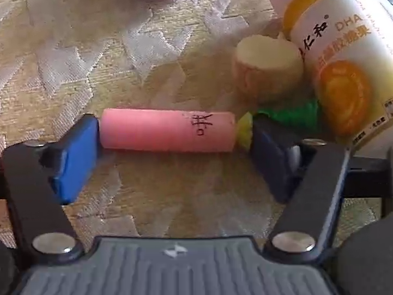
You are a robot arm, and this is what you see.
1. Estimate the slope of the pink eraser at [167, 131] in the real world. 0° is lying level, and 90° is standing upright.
1°
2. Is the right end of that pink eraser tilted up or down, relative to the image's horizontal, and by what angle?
1° down
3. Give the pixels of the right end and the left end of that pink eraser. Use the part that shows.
[235, 131] and [99, 129]
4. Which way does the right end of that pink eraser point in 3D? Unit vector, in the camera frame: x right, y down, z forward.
x=1.00, y=0.01, z=0.02
